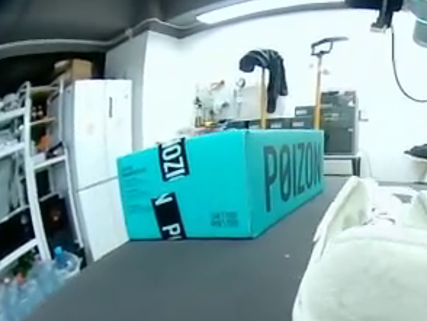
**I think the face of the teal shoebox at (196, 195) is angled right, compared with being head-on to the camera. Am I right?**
no

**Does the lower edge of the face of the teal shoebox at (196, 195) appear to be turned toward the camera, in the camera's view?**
no

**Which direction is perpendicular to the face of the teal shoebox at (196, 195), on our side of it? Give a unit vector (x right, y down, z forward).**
[-0.54, 0.11, -0.83]

